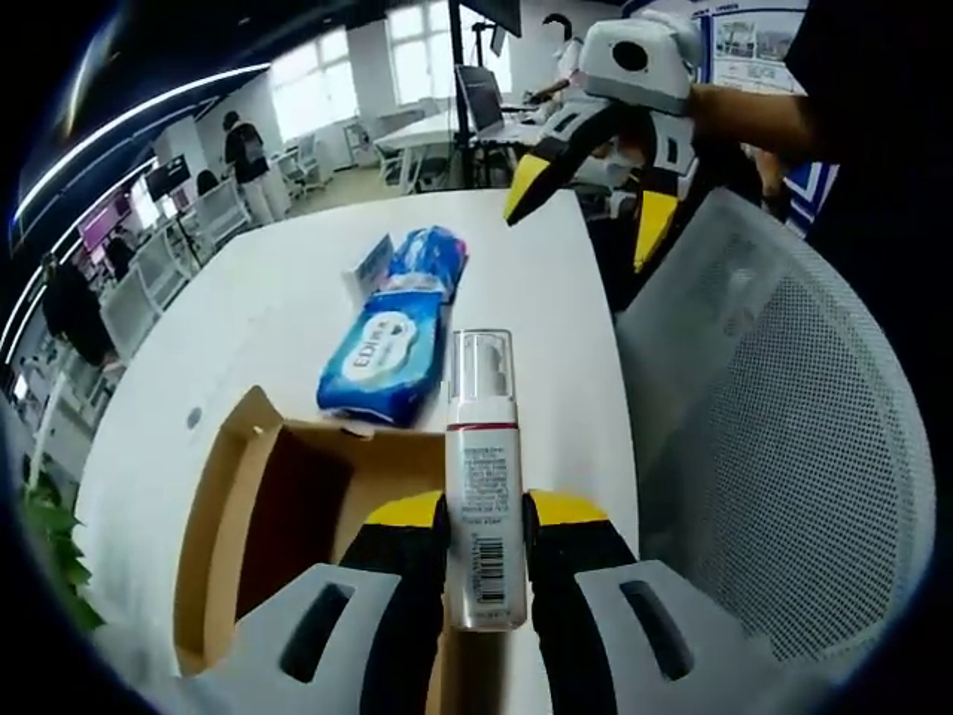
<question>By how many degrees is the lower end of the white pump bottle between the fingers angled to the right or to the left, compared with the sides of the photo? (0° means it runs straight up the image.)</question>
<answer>1 deg to the right</answer>
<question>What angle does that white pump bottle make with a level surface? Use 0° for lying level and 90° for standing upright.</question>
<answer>15 deg</answer>
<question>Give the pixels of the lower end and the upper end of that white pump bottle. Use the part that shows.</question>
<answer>(x=488, y=632) and (x=482, y=329)</answer>
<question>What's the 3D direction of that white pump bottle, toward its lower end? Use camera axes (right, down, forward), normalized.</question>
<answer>[0.01, 0.90, -0.43]</answer>
